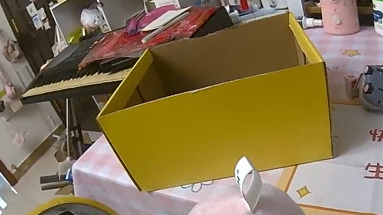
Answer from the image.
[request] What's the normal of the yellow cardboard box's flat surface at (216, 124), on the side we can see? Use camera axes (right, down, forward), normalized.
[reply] x=-0.13, y=0.51, z=-0.85
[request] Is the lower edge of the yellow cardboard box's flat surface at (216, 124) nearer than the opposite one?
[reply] no
